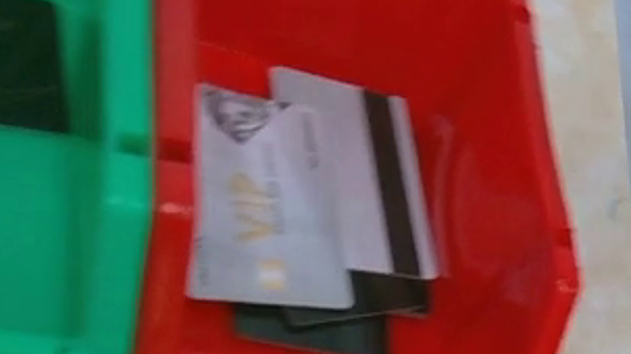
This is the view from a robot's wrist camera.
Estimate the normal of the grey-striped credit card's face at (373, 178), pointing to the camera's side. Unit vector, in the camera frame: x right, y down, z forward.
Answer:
[0.35, -0.61, -0.71]
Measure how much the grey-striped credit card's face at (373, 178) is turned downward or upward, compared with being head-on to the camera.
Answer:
41° up
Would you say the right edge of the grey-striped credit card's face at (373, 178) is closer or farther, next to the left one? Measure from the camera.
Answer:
farther
